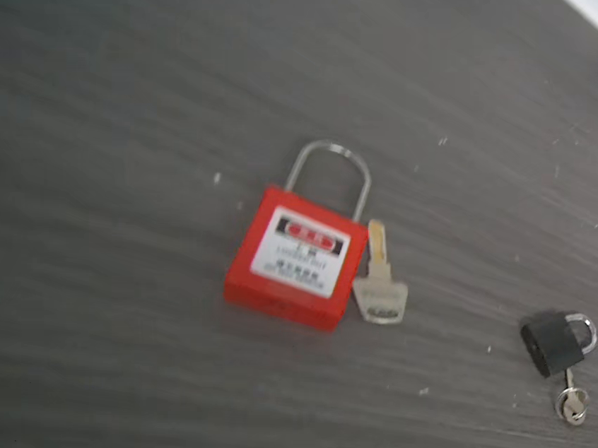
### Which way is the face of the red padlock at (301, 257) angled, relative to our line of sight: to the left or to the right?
To the right

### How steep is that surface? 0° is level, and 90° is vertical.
1°

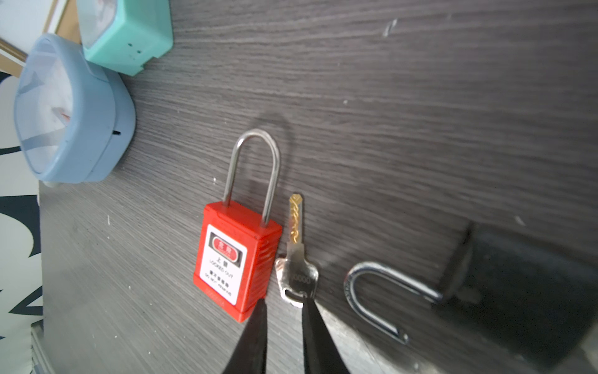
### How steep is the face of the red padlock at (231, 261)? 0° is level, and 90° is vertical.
0°

